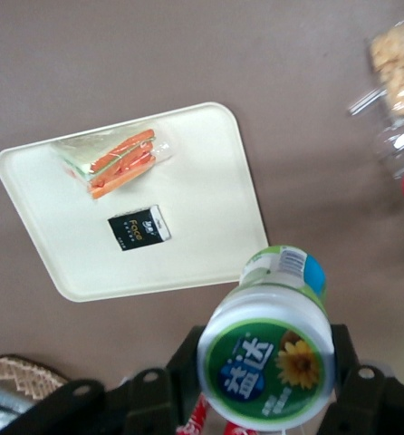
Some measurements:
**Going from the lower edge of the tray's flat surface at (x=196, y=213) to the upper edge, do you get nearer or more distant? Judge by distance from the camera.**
nearer

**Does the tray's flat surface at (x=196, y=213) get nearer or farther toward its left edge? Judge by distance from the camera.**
farther

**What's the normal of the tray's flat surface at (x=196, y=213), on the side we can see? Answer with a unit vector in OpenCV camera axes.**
x=-0.33, y=0.35, z=-0.87

